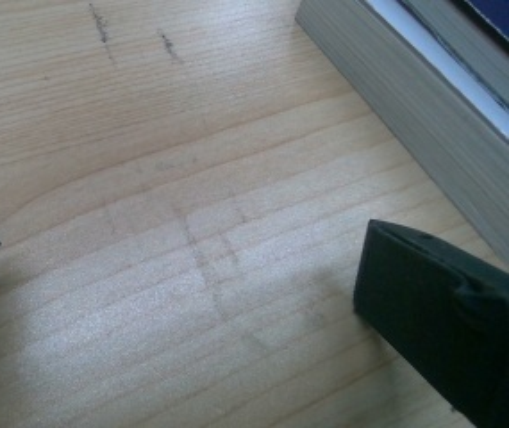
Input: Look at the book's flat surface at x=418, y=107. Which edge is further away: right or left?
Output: Left.
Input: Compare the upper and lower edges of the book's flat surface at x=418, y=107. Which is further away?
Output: Lower.
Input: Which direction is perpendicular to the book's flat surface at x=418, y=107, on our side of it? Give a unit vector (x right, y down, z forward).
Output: x=-0.84, y=0.31, z=-0.45
